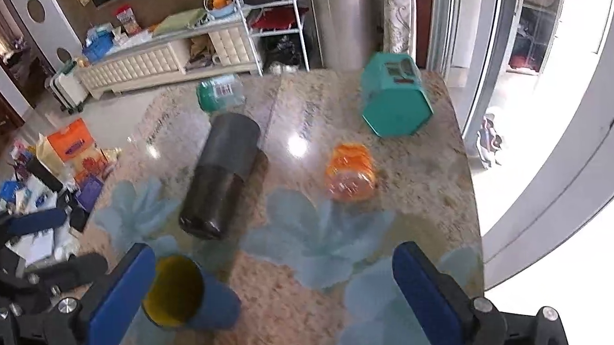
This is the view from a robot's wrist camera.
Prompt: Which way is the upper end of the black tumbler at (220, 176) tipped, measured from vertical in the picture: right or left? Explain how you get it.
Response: Ends: upper (245, 116); lower (198, 237)
Result: Right.

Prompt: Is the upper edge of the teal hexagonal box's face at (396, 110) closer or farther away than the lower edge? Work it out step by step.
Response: Normal (right, down, forward): x=-0.10, y=0.83, z=-0.55
Result: Closer.

